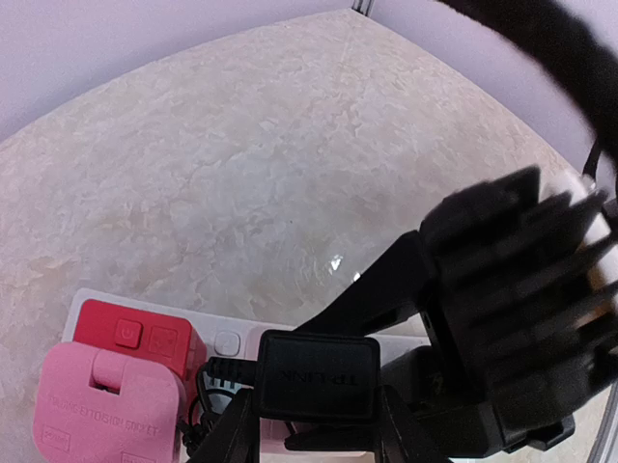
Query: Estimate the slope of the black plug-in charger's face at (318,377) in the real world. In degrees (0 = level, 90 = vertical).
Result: 12 degrees
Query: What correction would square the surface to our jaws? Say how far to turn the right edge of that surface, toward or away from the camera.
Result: turn it 1 degree toward the camera
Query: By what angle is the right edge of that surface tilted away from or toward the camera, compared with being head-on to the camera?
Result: 2 degrees away
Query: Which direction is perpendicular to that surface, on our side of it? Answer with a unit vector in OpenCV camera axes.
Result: x=0.00, y=-0.43, z=-0.90
